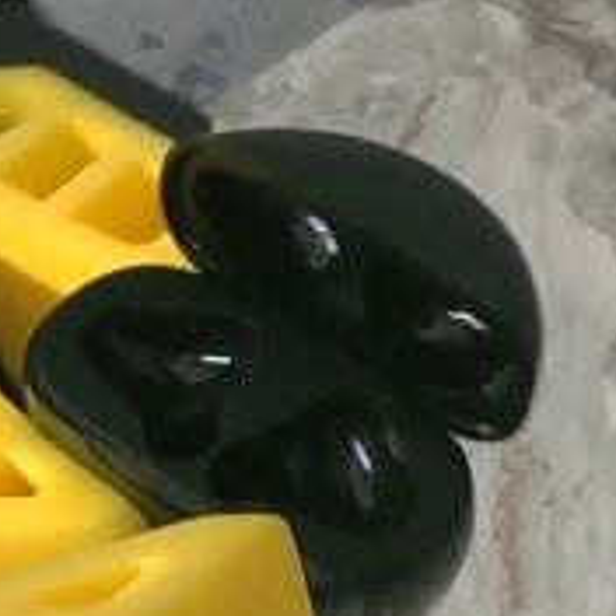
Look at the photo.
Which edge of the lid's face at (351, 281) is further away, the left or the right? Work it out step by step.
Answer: Normal (right, down, forward): (-0.63, 0.46, -0.62)
Result: Left.
